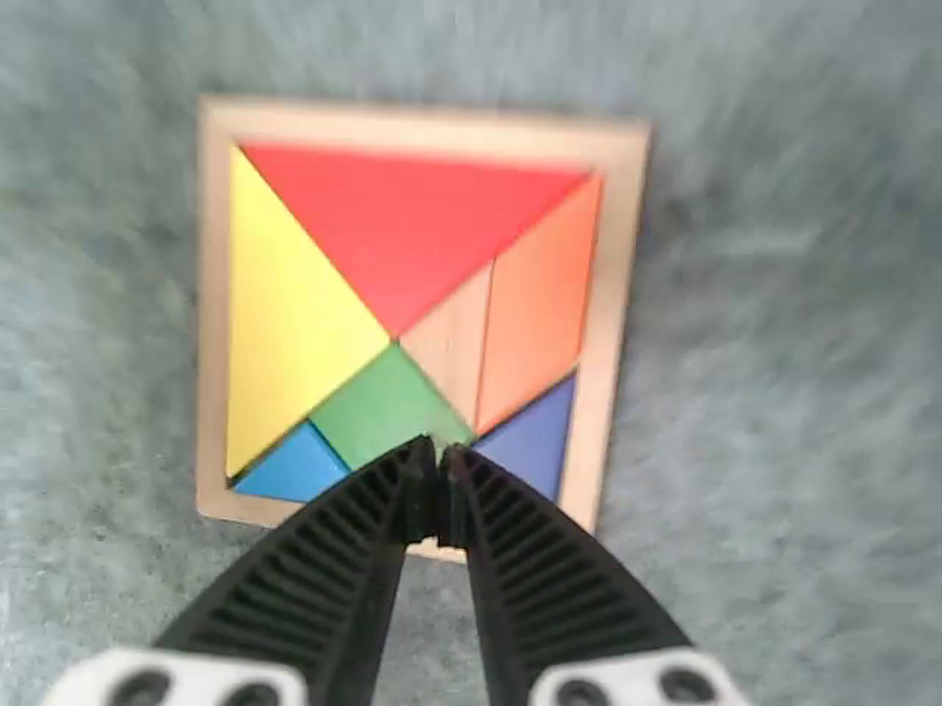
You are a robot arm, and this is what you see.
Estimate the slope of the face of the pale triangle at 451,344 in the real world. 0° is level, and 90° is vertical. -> 0 degrees
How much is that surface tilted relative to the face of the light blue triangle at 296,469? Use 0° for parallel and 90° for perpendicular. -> 1 degree
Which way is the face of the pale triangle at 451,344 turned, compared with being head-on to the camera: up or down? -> Down
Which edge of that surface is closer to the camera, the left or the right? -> Right
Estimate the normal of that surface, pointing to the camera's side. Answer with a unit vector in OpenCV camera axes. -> (-0.22, 0.18, -0.96)
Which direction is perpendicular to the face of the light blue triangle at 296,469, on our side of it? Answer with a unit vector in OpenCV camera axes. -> (-0.21, 0.20, -0.96)
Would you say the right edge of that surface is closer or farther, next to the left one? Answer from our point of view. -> Closer
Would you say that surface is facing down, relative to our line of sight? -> Yes
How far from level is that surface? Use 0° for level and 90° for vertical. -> 1 degree
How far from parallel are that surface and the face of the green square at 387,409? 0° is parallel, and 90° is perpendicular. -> 2 degrees
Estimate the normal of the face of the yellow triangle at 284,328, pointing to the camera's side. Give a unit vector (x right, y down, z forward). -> (-0.23, 0.18, -0.96)
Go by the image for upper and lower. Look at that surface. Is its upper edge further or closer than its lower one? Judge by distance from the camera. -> Closer
